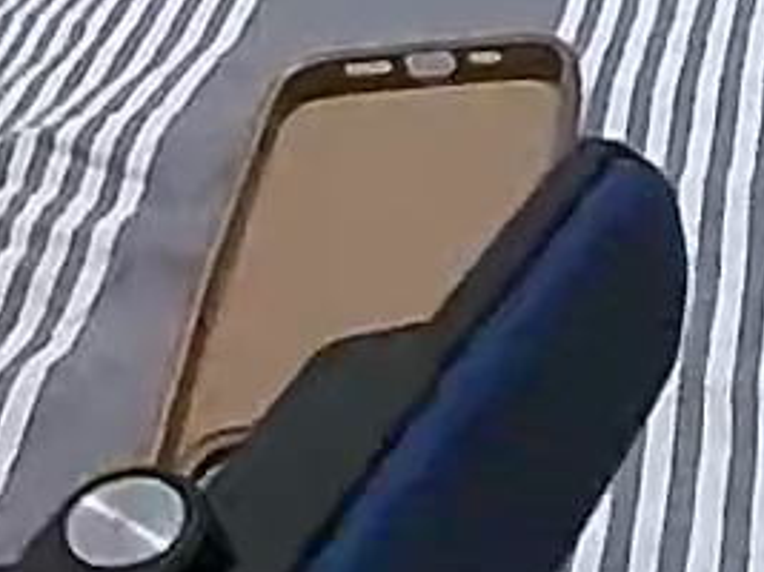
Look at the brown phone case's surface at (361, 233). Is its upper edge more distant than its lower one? yes
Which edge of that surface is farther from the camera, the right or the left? left
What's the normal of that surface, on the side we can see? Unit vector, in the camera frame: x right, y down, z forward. [-0.30, -0.74, -0.60]
